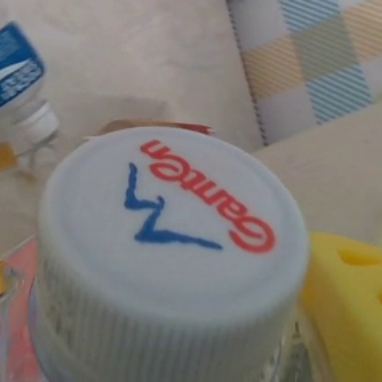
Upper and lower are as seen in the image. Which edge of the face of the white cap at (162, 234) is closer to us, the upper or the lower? Lower
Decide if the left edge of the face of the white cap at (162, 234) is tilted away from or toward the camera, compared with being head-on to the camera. Toward
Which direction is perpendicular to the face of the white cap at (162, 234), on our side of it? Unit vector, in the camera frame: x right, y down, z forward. x=0.15, y=-0.73, z=-0.67
